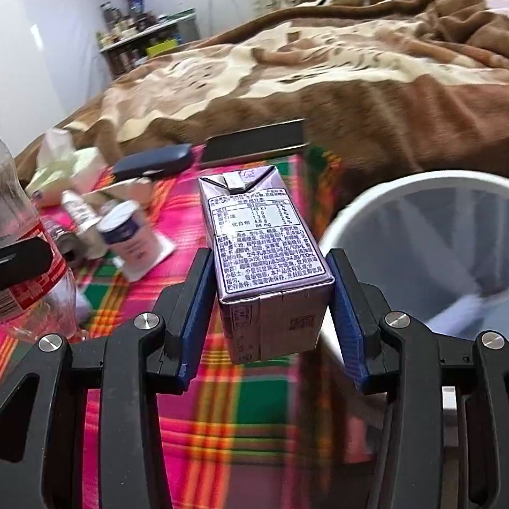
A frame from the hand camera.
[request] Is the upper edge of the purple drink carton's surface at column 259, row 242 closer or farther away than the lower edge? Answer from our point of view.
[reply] Farther away.
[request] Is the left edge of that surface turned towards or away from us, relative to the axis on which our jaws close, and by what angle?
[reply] 1° away.
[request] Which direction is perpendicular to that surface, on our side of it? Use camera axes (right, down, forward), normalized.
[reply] (-0.04, -0.63, -0.77)
